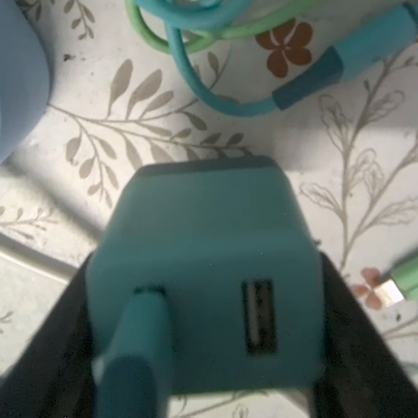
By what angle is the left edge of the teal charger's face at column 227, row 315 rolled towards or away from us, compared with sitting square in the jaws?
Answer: 3° away
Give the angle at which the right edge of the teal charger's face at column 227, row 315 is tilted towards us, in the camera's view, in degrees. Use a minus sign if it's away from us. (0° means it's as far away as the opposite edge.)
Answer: 1
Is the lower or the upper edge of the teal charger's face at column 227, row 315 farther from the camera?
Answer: lower
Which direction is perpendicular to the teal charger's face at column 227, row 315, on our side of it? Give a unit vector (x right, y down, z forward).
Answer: x=-0.05, y=0.45, z=-0.89
